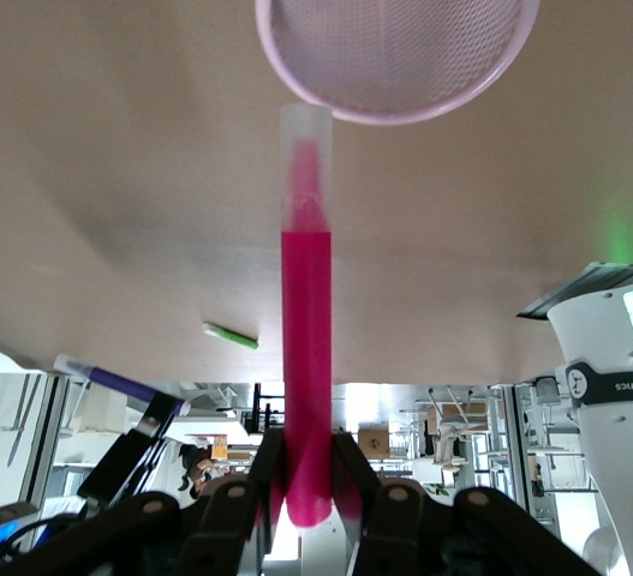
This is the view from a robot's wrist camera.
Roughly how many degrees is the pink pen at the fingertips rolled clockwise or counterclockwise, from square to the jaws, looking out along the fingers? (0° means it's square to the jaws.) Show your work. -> Ends: upper (307, 104); lower (306, 527)
Axis, lower to upper (right, down, forward): [0.00, -1.00, -0.06]
Fingers: [0.05, -0.11, 0.99]
Result: 1 degree clockwise.
